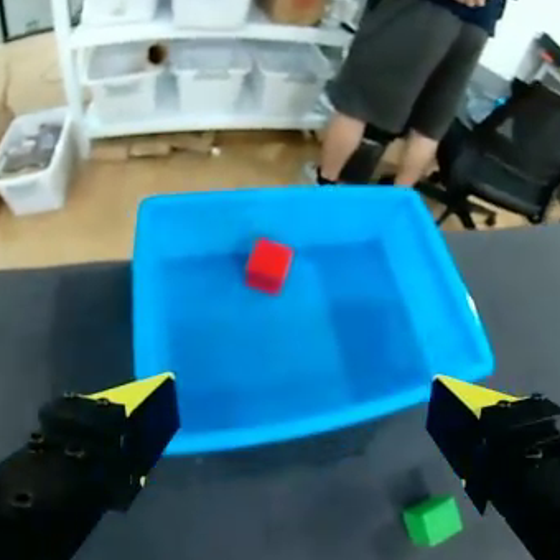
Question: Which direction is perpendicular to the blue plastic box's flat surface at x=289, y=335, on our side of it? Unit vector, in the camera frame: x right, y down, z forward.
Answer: [0.17, -0.46, -0.87]

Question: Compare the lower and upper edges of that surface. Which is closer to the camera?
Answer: Lower.

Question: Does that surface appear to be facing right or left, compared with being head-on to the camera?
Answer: Right.

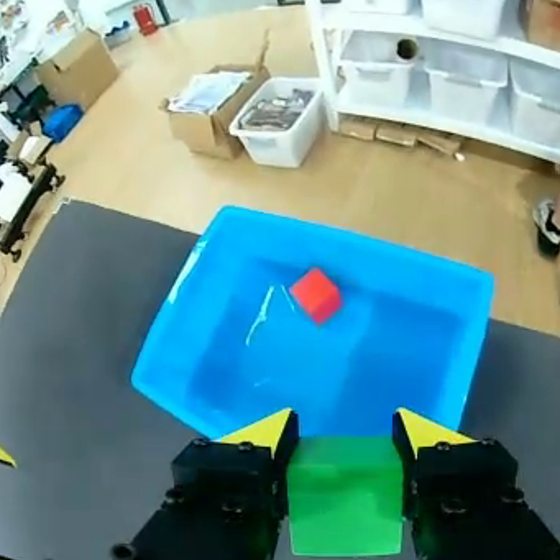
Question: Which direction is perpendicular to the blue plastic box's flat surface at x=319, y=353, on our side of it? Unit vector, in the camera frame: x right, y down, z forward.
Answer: [-0.30, -0.43, -0.85]

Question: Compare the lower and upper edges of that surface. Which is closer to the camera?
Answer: Lower.

